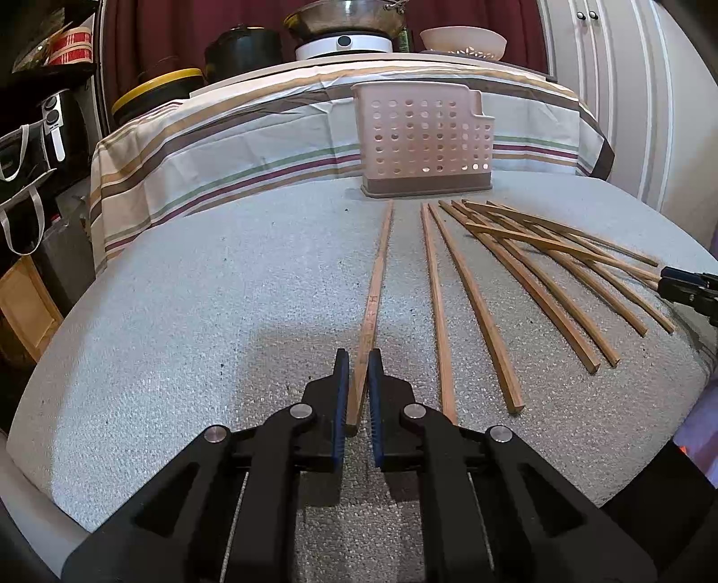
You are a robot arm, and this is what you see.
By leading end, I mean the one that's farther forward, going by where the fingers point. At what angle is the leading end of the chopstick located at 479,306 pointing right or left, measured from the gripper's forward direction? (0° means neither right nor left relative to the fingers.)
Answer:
Right by 3°.
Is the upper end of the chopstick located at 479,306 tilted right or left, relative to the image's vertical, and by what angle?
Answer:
Left by 23°.
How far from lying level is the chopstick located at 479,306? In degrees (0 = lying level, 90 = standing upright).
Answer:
0°.
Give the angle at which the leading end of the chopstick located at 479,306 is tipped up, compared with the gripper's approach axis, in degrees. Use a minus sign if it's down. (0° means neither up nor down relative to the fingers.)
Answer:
22
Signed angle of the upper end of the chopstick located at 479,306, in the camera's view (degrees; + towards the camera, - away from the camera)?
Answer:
-54
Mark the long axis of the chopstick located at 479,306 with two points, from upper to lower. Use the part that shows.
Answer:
429,204 and 518,412
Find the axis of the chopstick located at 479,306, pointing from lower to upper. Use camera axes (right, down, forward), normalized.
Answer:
(0.04, -0.61, 0.79)
